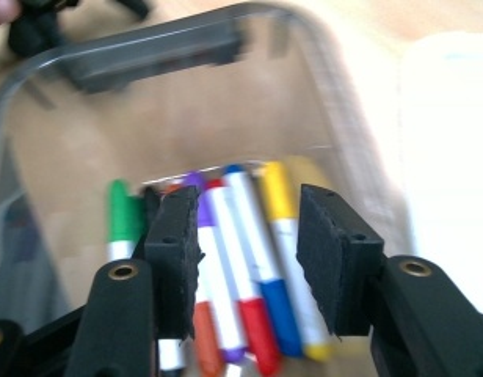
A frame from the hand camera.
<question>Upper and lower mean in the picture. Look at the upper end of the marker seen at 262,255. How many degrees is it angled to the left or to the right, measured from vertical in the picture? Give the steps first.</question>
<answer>Ends: upper 233,164; lower 294,357
Result: To the left by 18 degrees.</answer>
